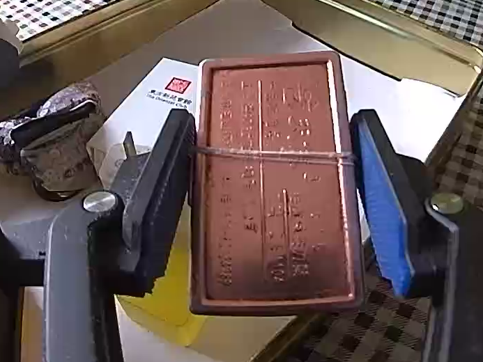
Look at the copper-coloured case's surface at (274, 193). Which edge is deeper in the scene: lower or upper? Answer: upper
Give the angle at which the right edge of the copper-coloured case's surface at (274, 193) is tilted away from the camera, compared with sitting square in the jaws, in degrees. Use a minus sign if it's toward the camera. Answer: -5
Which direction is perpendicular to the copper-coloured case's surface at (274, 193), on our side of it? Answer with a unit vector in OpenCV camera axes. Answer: x=-0.13, y=-0.30, z=-0.95
